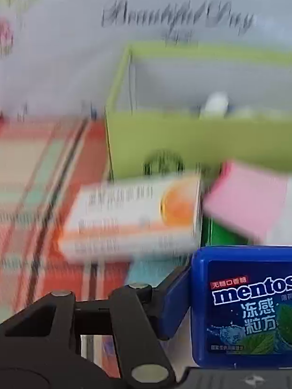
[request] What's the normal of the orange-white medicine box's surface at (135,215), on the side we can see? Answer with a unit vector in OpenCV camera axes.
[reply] [-0.32, -0.71, -0.63]
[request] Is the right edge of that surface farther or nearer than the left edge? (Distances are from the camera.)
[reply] Nearer.
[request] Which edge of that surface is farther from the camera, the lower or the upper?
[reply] Upper.
